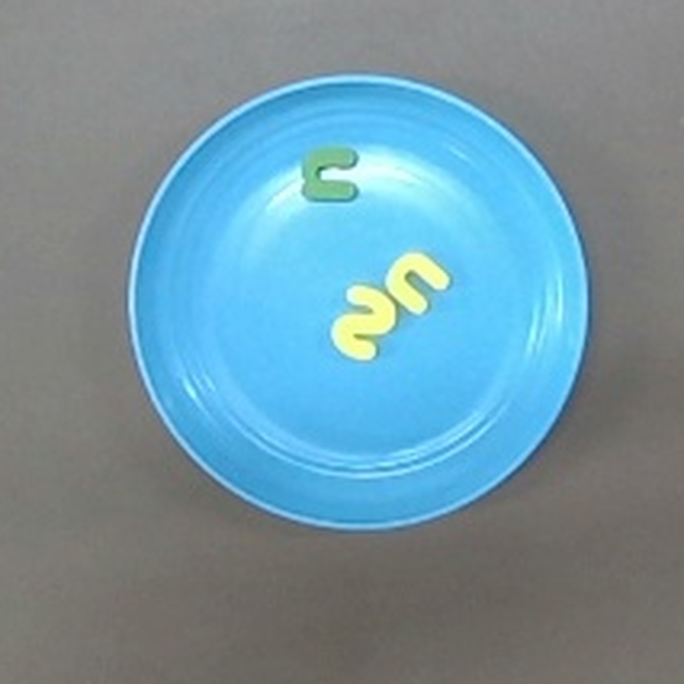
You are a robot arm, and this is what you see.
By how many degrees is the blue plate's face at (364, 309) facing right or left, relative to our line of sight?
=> Left by 3°
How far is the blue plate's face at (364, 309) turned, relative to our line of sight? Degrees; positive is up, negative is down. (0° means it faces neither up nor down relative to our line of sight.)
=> -7
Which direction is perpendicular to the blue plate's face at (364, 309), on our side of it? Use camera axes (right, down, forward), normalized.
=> x=-0.07, y=0.15, z=-0.99
